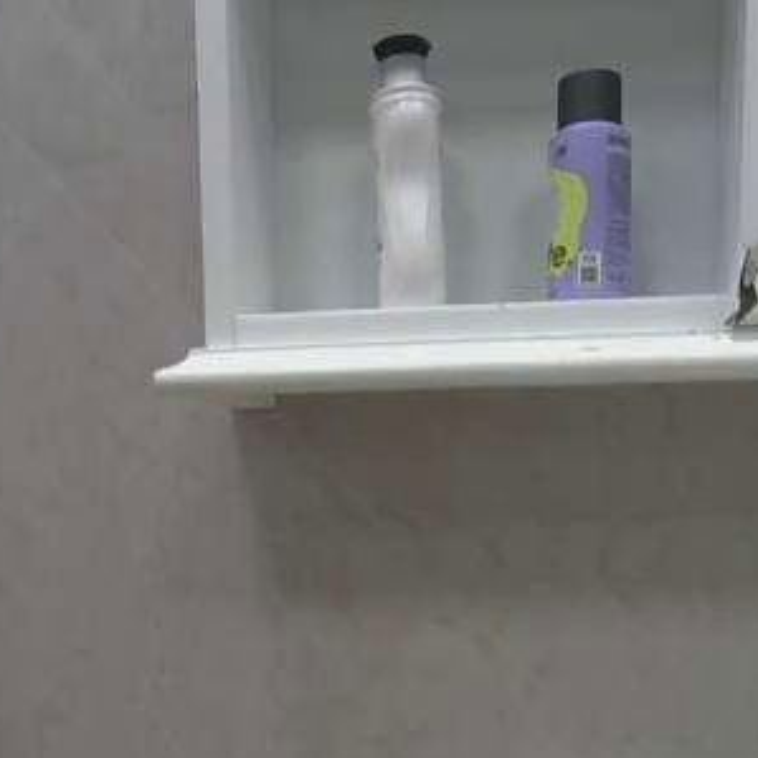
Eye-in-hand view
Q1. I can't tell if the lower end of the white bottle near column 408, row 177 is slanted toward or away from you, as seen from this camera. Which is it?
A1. Toward.

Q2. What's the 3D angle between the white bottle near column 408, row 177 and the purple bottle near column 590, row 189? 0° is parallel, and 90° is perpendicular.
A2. 1 degree.

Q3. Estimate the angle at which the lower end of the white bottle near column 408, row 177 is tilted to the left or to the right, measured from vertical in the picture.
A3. 2 degrees right.

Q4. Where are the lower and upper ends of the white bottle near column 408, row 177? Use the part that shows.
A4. column 413, row 306 and column 403, row 35

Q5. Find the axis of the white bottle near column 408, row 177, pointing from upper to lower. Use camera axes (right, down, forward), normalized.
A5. x=0.04, y=0.99, z=-0.15

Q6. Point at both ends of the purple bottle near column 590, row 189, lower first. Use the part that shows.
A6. column 593, row 299 and column 587, row 71

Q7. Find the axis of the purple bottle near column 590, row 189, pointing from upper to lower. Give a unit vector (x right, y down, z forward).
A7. x=0.04, y=0.99, z=-0.16

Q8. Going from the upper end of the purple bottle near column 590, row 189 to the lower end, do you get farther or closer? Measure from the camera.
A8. Closer.

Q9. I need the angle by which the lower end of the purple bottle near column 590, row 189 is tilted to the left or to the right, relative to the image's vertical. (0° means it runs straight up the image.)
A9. 2 degrees right.

